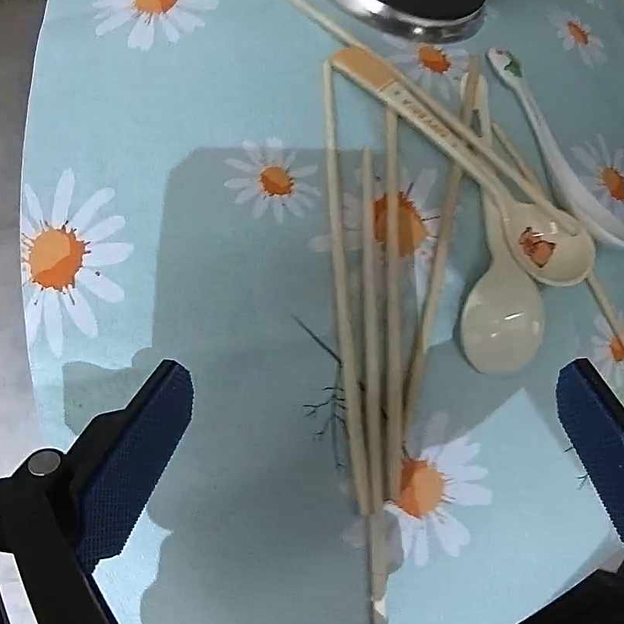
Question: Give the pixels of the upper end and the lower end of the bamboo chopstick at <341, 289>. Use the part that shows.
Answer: <326, 62> and <363, 515>

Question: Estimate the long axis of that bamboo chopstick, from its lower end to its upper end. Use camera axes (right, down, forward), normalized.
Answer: x=-0.06, y=-0.98, z=0.21

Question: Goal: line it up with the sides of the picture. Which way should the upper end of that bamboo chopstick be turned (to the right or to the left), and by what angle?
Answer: Turn it 5° right.

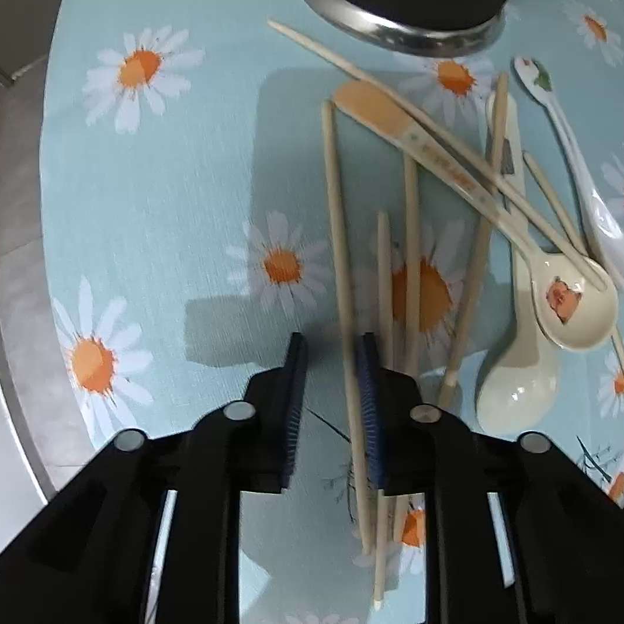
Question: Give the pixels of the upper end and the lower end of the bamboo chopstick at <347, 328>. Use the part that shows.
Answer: <325, 100> and <366, 553>

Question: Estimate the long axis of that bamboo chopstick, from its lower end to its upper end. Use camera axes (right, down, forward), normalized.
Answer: x=-0.09, y=-0.99, z=-0.05

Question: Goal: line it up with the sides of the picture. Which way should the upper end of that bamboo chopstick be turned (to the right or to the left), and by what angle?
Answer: Turn it 5° right.

